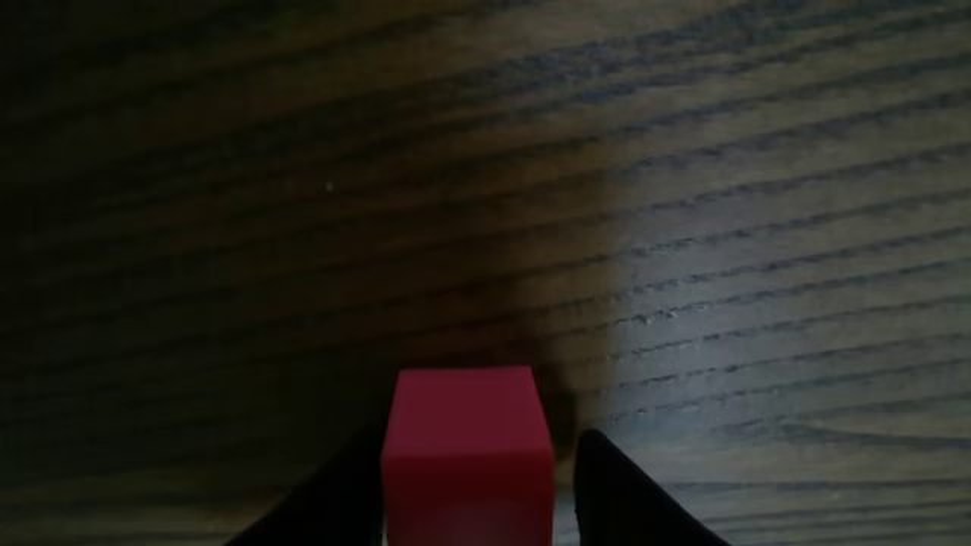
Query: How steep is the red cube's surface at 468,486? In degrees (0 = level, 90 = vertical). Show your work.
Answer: Normal (right, down, forward): (0.09, 0.22, -0.97)
Up: (0.07, 0.26, -0.96)
Result: 3 degrees
